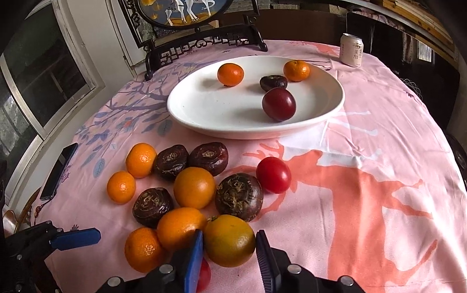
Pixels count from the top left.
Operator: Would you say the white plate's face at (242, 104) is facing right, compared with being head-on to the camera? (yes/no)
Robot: No.
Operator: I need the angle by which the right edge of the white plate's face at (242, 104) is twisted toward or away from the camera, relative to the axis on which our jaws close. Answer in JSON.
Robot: {"direction": "toward", "degrees": 10}
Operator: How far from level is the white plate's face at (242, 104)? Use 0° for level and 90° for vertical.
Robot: 1°.
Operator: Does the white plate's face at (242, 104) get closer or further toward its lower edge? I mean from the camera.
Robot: Closer.
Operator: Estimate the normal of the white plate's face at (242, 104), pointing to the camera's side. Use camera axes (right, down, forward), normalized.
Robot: (-0.17, -0.70, -0.69)
